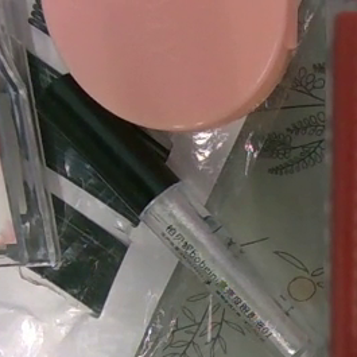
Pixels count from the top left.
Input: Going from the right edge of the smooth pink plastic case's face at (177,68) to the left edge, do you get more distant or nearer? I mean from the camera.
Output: more distant
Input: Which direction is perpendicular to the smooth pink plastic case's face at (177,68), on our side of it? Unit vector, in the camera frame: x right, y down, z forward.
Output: x=-0.33, y=0.02, z=-0.94
